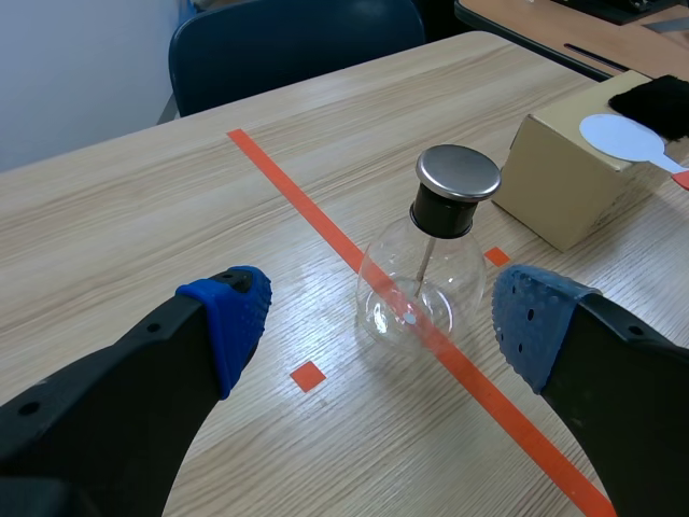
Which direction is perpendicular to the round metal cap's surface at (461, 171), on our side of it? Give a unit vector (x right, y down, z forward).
[0.08, -0.63, -0.77]
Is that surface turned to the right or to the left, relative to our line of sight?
Right
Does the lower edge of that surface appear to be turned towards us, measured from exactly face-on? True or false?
True
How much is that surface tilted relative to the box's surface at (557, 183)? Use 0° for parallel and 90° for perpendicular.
88°
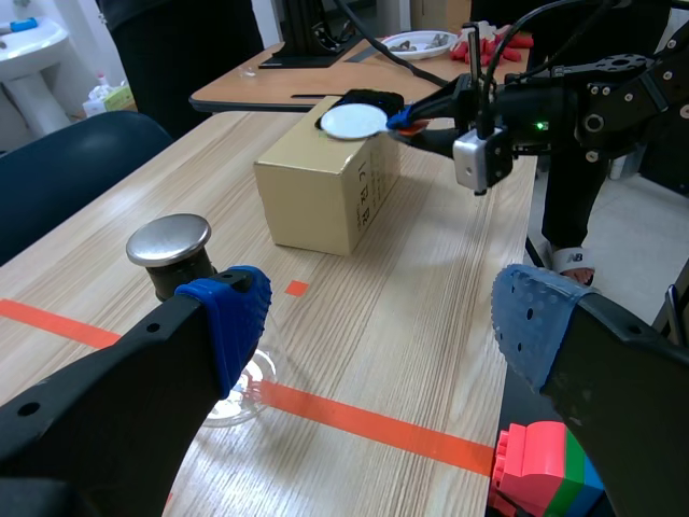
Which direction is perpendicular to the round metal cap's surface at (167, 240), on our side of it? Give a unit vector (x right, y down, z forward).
[-0.08, -0.75, -0.65]
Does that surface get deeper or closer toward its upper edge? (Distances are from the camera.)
Deeper
